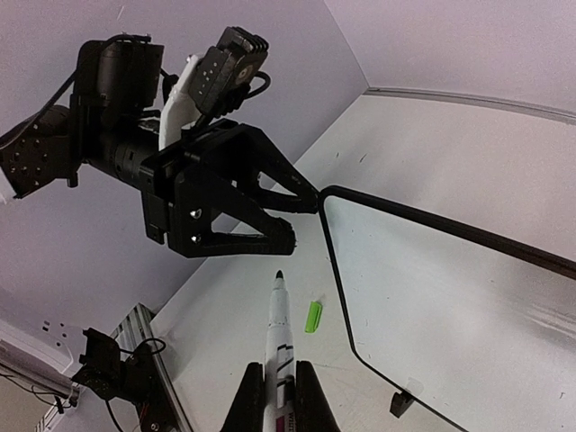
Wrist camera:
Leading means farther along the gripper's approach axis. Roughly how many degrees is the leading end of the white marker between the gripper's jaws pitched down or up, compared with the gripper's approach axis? up by 1°
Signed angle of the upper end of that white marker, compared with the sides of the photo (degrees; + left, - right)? -1
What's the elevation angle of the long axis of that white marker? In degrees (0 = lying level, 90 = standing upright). 14°
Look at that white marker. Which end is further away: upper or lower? upper
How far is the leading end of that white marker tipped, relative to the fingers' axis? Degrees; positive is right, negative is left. 1
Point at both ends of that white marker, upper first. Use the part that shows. (281, 271) and (279, 431)
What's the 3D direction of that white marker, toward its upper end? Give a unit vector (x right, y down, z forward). (-0.01, -0.46, 0.89)
